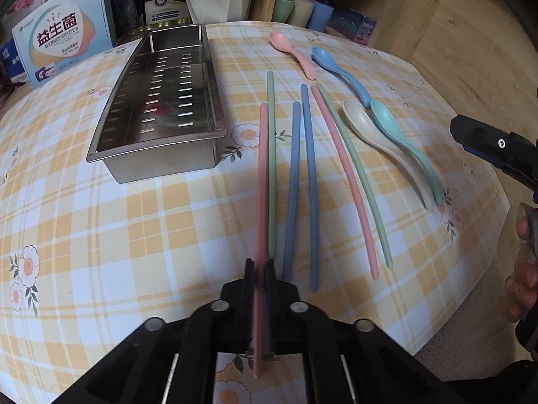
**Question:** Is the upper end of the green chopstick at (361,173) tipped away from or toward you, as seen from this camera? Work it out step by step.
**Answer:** Ends: upper (318,84); lower (390,268)
Axis, lower to upper (right, down, forward): (-0.14, -0.89, 0.43)
Result: away from me

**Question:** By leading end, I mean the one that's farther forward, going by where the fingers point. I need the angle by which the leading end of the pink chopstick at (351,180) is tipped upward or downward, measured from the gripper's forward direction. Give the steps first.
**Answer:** Ends: upper (312,85); lower (376,279)
Axis, lower to upper (right, down, forward): (-0.11, -0.89, 0.44)
Fingers: (-0.06, -0.23, 0.97)
Result: 50° upward

